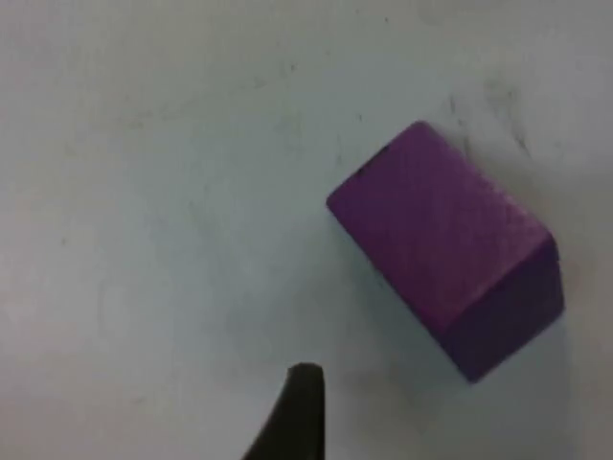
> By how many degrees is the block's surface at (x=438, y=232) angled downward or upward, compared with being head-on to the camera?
24 degrees up.
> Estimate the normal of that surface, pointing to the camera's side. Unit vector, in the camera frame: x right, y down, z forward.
[-0.32, -0.40, -0.86]
